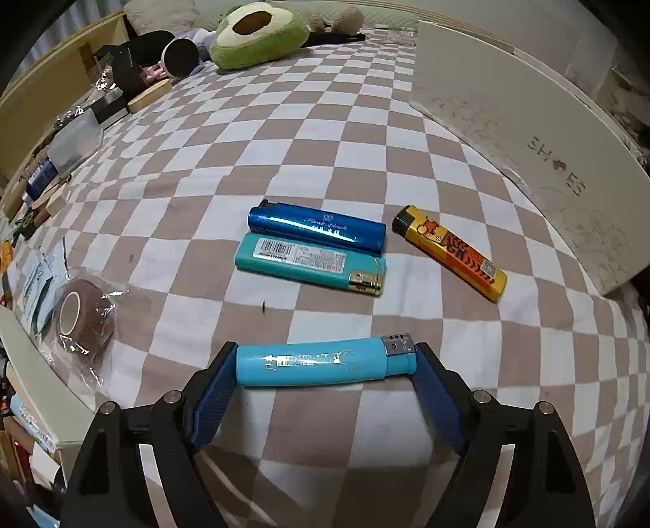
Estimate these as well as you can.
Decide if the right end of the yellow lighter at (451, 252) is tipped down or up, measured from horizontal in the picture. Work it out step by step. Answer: Ends: right (502, 294); left (397, 213)
Result: Down
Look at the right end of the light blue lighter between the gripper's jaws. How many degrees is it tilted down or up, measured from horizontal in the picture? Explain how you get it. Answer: Ends: right (415, 352); left (236, 368)
Result: Up by 5°
